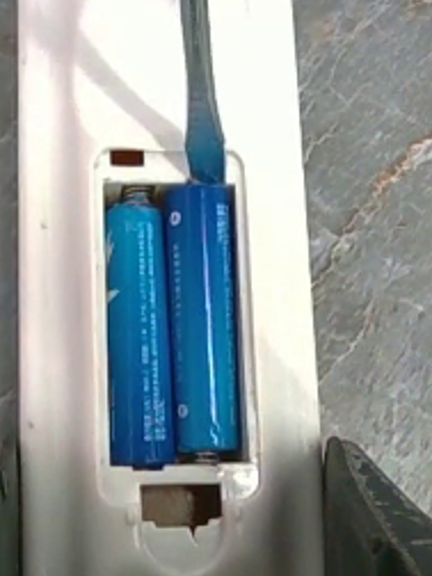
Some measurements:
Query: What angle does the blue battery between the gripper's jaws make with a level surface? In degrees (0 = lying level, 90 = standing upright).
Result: 4 degrees
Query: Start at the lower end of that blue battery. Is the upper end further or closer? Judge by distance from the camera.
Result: further
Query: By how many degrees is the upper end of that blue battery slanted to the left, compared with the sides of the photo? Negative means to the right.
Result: 1
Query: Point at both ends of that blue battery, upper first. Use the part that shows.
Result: (204, 183) and (207, 456)
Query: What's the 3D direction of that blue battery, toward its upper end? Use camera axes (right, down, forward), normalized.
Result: (-0.01, -0.98, 0.21)
